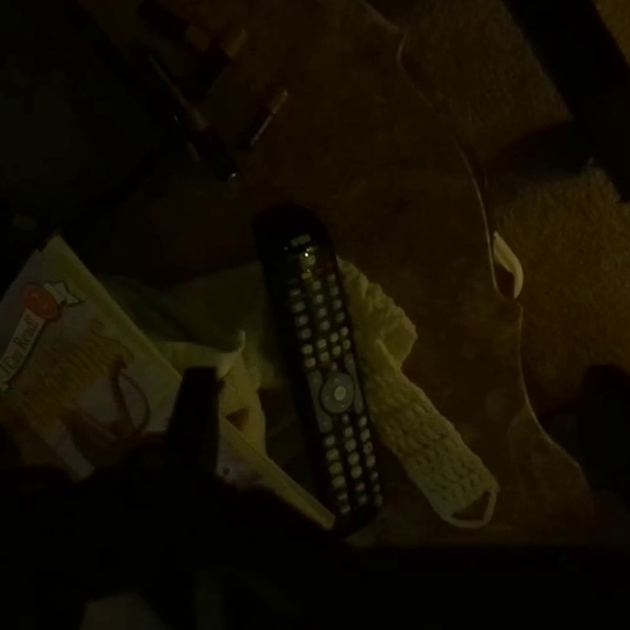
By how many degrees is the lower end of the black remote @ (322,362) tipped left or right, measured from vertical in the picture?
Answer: right by 13 degrees
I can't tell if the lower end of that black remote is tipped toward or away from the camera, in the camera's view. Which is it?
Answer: away
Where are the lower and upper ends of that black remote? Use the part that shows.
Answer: (361,530) and (286,203)
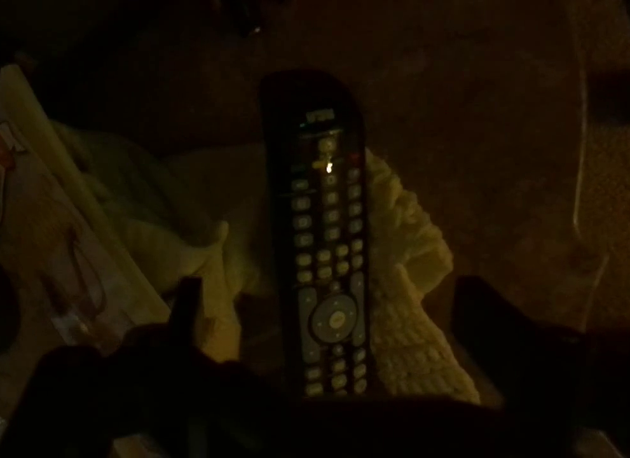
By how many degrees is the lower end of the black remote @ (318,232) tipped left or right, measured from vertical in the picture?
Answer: right by 4 degrees
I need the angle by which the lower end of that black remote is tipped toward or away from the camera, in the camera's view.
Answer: away by 20 degrees
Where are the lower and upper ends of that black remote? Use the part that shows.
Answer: (330,398) and (307,68)
